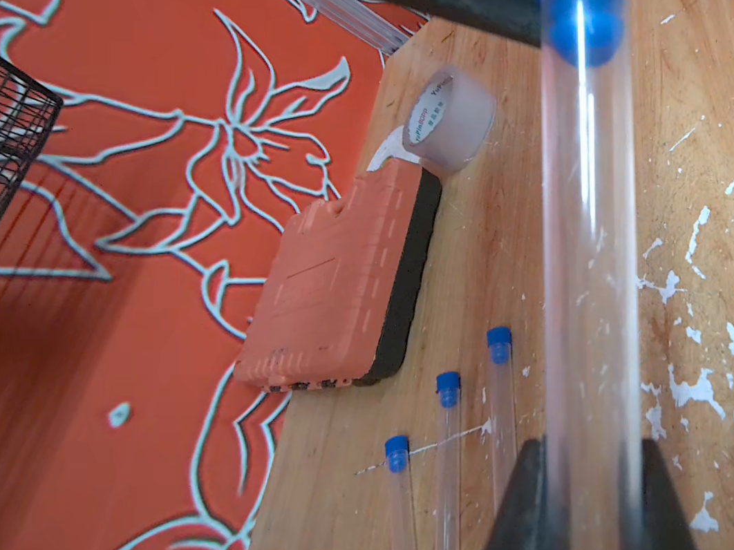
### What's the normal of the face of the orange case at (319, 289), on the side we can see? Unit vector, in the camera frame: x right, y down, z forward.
[-0.86, -0.31, -0.39]

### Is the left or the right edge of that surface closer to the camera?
right

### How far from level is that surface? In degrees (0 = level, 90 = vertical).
1 degree

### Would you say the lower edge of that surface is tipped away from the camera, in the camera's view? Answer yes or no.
no

